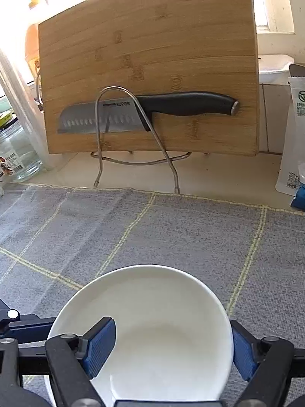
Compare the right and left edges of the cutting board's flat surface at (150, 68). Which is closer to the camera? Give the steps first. Normal (right, down, forward): (-0.53, 0.30, -0.79)
Result: Right.
